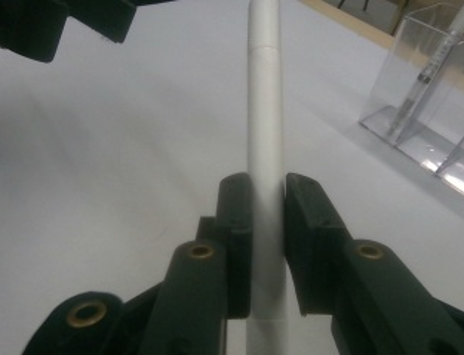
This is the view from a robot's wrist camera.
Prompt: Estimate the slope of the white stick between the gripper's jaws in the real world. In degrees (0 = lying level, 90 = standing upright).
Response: 31 degrees

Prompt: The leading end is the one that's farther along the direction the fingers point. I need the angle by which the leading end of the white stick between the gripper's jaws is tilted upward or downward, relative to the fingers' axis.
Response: 62 degrees upward

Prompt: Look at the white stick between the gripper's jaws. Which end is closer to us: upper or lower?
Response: the lower end

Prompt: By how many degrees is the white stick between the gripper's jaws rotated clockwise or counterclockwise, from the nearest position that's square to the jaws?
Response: 1 degree counterclockwise

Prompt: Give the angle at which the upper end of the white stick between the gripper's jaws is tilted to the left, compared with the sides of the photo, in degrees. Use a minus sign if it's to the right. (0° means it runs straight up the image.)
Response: 2

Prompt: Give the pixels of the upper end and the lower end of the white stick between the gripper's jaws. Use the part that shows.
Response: x=260, y=0 and x=272, y=354

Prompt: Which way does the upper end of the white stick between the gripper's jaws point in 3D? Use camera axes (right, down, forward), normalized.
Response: (-0.01, -0.98, 0.18)

